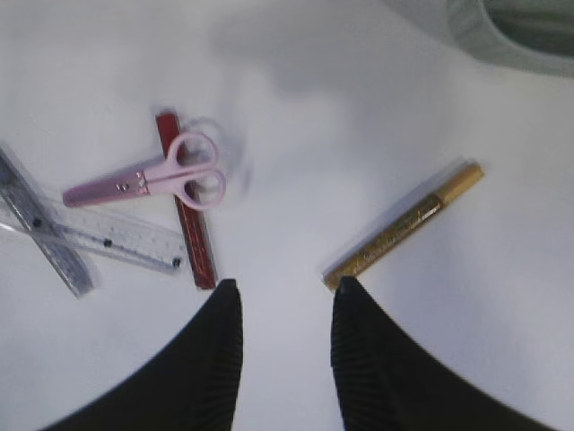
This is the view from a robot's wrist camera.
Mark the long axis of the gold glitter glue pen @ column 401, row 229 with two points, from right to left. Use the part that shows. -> column 480, row 168 and column 327, row 286
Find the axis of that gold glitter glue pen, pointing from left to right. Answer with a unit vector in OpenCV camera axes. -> x=0.77, y=-0.62, z=-0.16
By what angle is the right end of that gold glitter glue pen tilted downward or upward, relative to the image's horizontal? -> 38° upward
